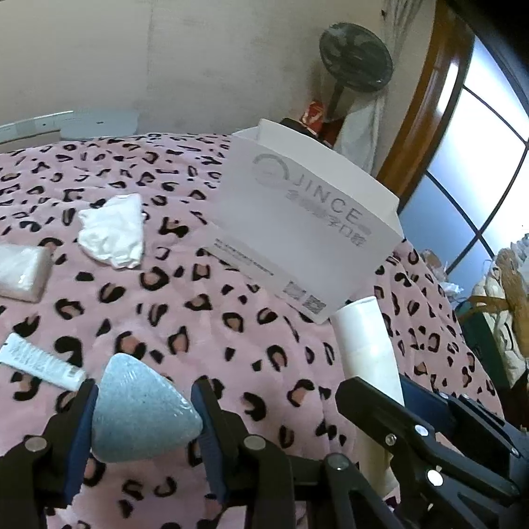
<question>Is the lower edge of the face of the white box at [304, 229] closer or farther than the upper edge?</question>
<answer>Farther</answer>
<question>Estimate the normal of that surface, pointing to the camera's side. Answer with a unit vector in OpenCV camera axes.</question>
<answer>x=-0.36, y=0.56, z=-0.74</answer>
